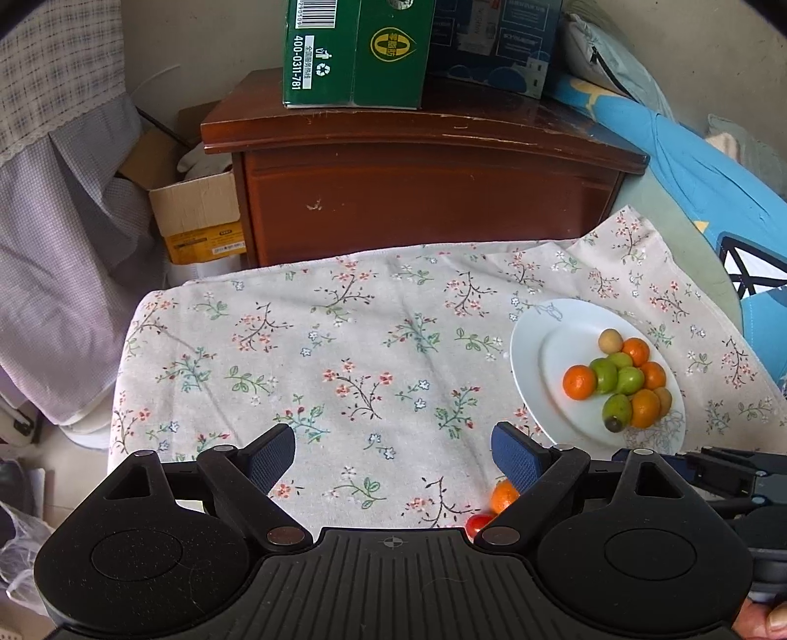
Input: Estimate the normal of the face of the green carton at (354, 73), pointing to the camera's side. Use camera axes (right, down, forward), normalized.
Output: (0.14, 0.71, -0.69)
